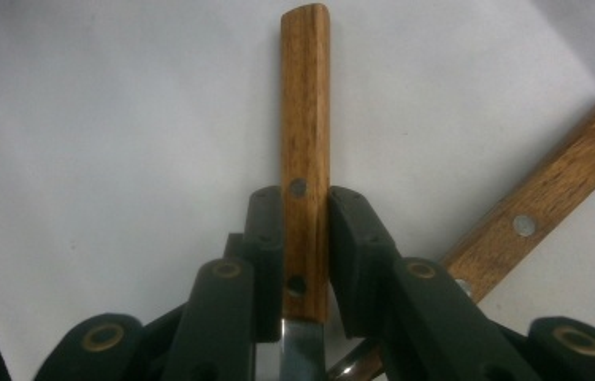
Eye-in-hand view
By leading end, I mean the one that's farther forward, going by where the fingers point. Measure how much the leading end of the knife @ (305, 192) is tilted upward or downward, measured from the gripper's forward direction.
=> Upward by 66°.
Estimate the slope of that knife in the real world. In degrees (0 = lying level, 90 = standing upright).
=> 2°.
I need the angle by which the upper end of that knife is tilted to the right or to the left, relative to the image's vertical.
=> 0°.
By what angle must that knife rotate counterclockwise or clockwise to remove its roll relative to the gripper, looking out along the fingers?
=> 0°.
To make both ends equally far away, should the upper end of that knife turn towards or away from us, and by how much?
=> Turn it towards us by 8°.
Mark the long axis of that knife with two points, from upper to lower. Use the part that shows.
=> (304, 4) and (305, 380)
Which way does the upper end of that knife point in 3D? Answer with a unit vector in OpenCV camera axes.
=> (0.00, -0.99, 0.11)
